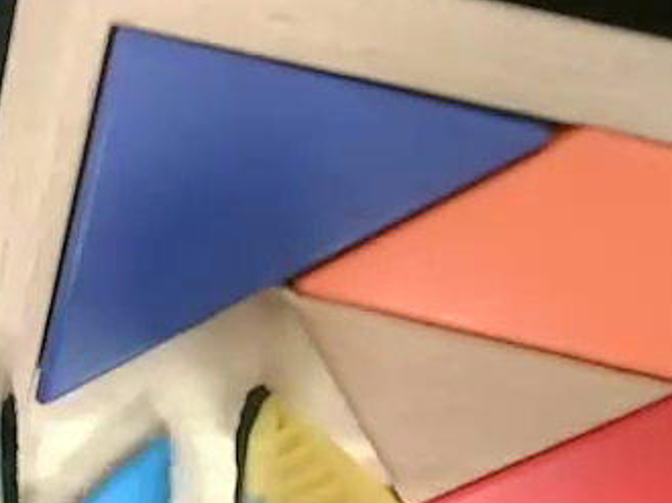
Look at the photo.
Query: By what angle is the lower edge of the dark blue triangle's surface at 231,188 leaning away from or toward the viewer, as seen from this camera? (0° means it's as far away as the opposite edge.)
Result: 18° away.
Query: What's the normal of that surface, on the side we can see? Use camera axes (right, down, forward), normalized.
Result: [0.17, 0.37, -0.91]
